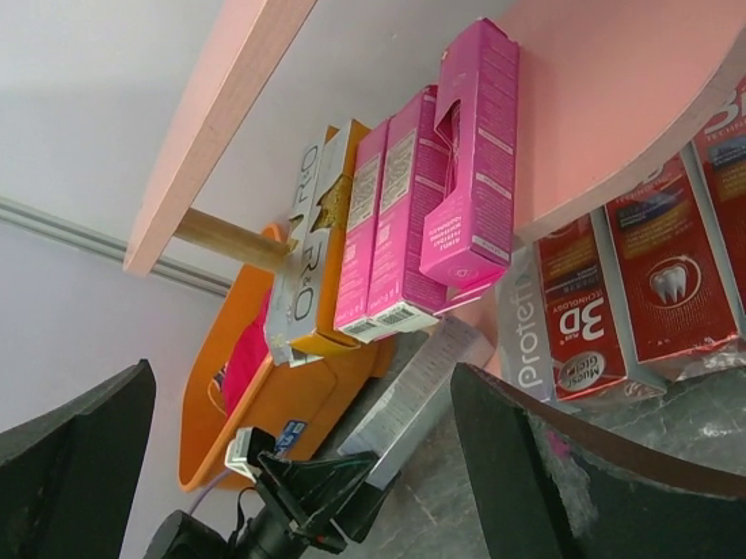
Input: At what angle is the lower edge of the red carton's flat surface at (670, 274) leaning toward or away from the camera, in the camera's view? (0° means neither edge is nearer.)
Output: toward the camera by 24°
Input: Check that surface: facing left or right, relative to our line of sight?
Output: left
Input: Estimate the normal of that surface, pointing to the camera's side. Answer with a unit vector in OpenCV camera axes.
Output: (-0.80, -0.35, -0.48)
